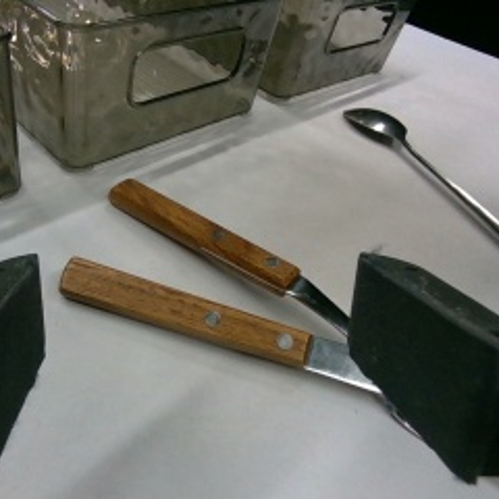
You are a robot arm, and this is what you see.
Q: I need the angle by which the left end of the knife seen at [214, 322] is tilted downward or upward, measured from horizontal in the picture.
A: 18° up
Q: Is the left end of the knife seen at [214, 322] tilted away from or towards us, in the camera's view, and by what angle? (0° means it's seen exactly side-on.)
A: 1° towards
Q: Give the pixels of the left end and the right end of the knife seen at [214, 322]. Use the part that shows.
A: [62, 272] and [383, 377]
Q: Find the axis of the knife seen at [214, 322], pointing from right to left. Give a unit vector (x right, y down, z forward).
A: (-0.95, -0.29, -0.05)
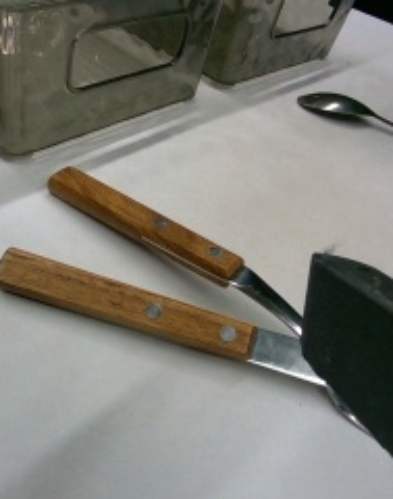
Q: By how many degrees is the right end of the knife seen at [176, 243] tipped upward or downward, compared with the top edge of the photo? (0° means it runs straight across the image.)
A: 29° down
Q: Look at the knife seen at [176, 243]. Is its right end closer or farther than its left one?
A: Closer
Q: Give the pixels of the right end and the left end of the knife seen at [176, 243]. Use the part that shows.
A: [310, 317] and [52, 174]
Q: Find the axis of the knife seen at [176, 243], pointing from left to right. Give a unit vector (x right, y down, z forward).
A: (0.84, 0.47, -0.25)
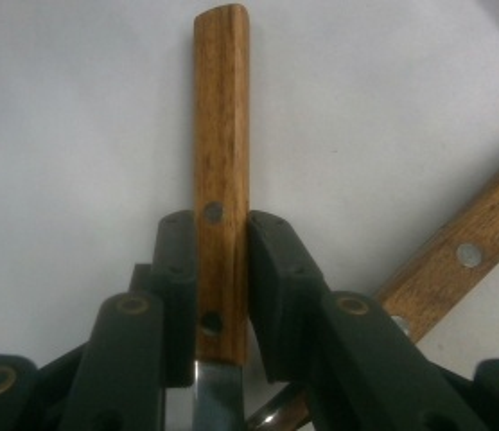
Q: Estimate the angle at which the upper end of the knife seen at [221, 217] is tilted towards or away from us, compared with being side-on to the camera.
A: 8° away
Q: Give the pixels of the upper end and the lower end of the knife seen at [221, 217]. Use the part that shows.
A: [220, 5] and [221, 430]
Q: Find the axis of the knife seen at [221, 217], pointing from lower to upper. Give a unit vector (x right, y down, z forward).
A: (-0.01, -0.99, 0.11)
